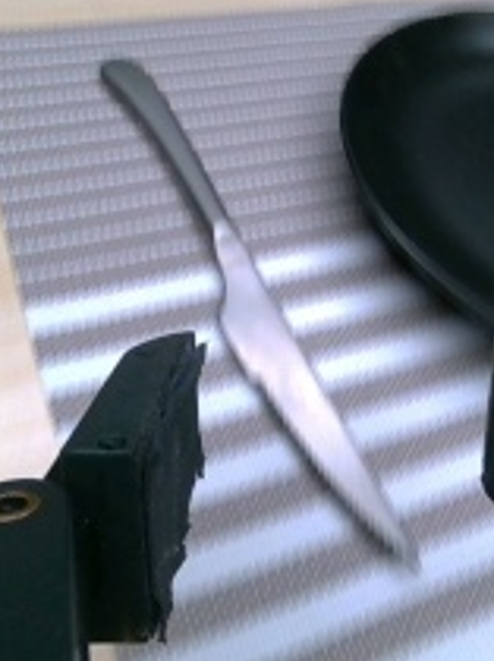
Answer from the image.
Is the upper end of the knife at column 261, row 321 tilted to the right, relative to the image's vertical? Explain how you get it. Ends: upper column 124, row 52; lower column 392, row 576
Result: no
